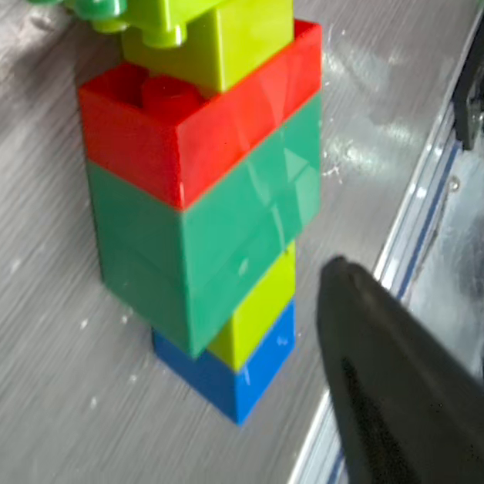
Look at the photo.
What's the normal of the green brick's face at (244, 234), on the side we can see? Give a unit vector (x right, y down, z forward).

[0.80, 0.39, -0.46]

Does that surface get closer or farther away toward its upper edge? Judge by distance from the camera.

Closer.

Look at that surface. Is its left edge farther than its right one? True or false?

False.

